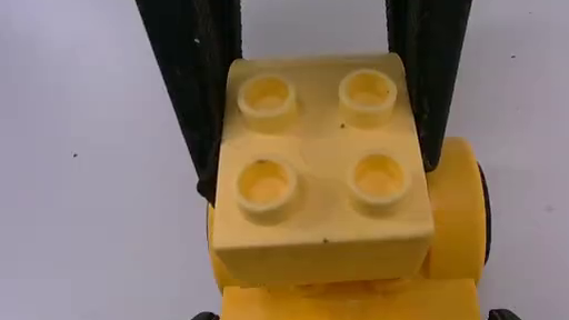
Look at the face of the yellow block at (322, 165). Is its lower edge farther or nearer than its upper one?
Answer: Nearer
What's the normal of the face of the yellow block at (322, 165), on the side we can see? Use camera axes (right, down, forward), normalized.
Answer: x=-0.13, y=-0.51, z=-0.85
